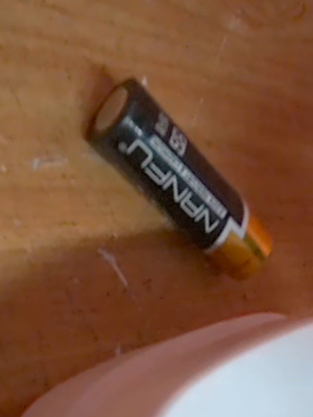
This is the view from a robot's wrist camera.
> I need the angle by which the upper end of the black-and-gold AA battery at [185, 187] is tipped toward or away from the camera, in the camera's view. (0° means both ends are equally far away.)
28 degrees toward.
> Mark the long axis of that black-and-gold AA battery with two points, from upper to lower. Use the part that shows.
[104, 101] and [261, 267]
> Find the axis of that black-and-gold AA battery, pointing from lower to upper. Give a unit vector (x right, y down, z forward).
(-0.68, -0.58, -0.45)
